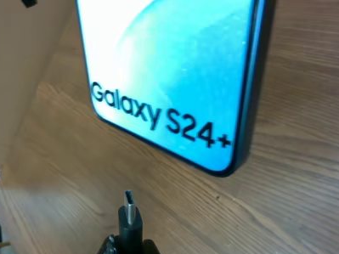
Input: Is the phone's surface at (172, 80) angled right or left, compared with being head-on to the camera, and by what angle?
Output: left by 43 deg
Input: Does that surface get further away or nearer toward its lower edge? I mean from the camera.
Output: further away
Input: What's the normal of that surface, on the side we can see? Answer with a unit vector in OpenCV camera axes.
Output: (-0.67, 0.35, -0.65)
